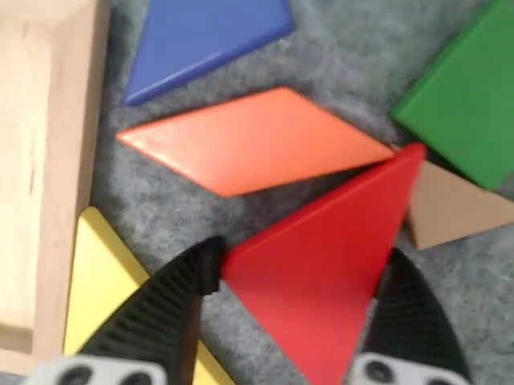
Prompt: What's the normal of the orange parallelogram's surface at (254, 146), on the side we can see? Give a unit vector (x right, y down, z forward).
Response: (-0.04, 0.35, -0.94)

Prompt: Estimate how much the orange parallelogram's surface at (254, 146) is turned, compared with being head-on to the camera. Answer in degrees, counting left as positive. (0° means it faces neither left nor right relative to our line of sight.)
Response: 3

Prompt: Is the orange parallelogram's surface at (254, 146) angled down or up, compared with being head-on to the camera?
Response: Down.

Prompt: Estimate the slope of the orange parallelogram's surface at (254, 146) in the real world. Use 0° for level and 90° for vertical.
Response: 1 degree.

